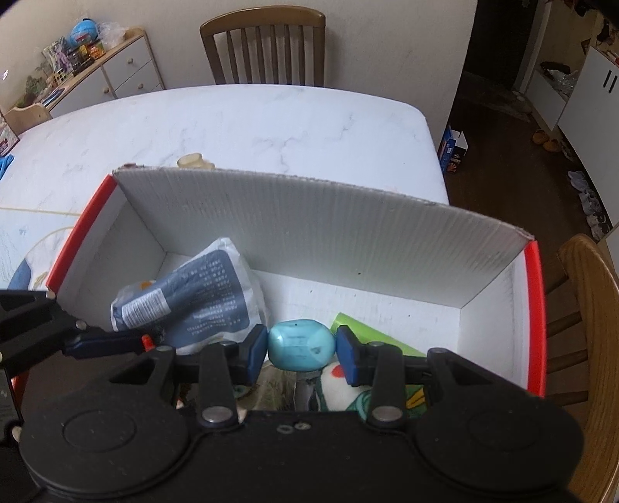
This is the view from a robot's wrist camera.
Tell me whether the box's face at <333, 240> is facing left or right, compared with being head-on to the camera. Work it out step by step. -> Normal (right, down, forward): [-0.22, 0.81, -0.54]
Result: Left
